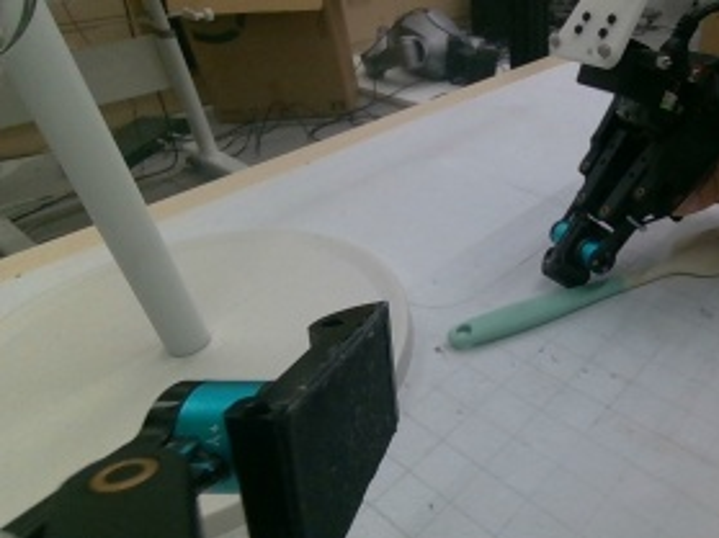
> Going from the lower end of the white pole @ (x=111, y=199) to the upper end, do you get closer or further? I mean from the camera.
closer
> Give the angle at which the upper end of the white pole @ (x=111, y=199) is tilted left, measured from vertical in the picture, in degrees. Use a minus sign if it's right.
27
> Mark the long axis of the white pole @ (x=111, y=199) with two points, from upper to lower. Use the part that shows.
(x=6, y=2) and (x=189, y=354)
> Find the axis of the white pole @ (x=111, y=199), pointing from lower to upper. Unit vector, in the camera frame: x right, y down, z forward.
(-0.17, -0.83, -0.54)
